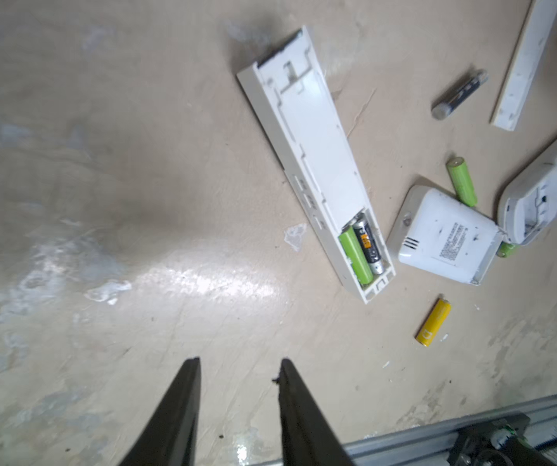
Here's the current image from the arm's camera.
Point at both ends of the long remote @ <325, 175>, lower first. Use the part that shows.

<379, 299> and <269, 50>

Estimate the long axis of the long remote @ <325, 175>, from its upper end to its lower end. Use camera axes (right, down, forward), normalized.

[0.45, 0.71, 0.54]

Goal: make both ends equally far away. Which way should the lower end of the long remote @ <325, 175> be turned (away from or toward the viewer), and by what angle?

Turn it toward the viewer by 33 degrees

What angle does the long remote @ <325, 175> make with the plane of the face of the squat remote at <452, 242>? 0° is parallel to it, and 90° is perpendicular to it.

2 degrees

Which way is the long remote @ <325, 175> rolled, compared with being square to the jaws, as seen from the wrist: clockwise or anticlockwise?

Anticlockwise

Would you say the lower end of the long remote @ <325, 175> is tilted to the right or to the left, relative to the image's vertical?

To the right

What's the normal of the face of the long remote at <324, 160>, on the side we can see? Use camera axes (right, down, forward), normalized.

[0.46, 0.33, -0.82]

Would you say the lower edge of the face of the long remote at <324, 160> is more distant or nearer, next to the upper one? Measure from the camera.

More distant

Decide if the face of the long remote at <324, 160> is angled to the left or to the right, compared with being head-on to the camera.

To the right

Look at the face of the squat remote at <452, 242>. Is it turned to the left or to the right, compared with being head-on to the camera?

To the right

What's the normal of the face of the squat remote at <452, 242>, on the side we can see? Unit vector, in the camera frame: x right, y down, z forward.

[0.46, 0.29, -0.84]

